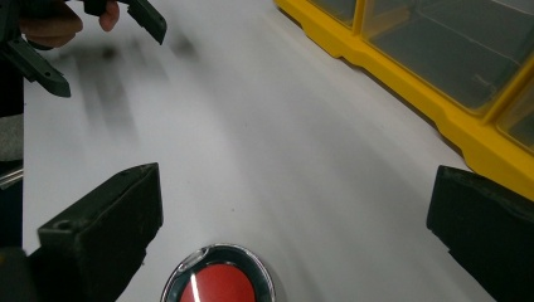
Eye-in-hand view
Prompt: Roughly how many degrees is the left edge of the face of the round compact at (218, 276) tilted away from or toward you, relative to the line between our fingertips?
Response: Away by 6°.

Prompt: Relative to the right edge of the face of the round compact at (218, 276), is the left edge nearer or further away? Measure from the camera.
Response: Further away.

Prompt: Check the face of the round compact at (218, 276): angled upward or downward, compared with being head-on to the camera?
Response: Up.

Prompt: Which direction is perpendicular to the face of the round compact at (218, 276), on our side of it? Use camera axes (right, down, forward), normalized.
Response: [-0.09, -0.54, -0.83]

